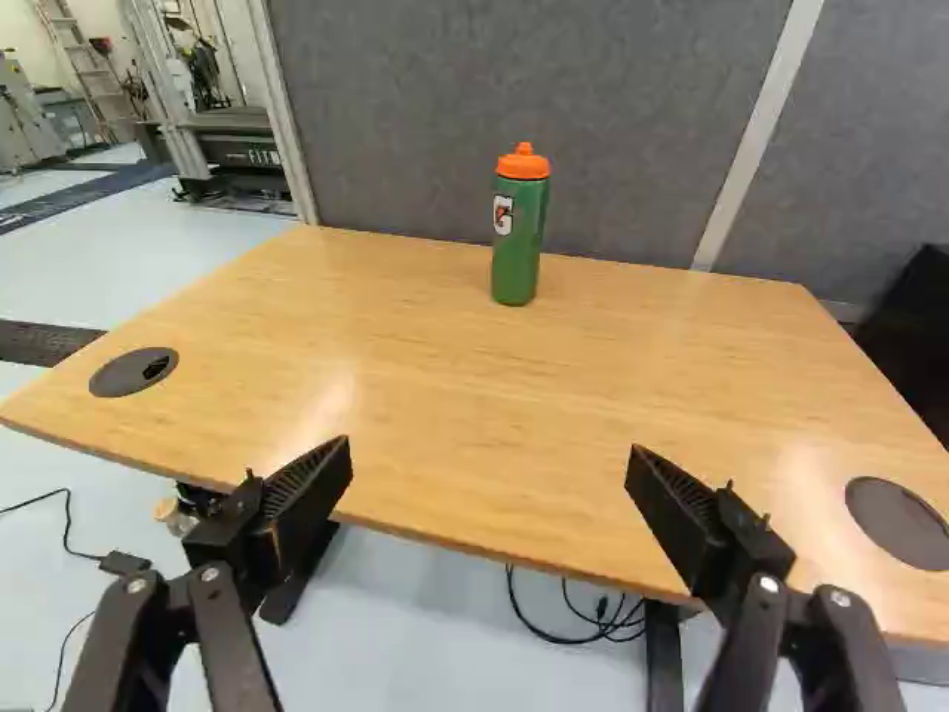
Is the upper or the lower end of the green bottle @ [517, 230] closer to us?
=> the upper end
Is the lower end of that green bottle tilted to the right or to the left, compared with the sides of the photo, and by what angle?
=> to the left by 4°
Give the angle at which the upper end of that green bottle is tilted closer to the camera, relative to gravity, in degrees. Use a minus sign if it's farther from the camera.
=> 0
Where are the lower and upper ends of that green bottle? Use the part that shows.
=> [512, 305] and [524, 142]
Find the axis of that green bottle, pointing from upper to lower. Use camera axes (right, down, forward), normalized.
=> x=0.01, y=0.78, z=0.63
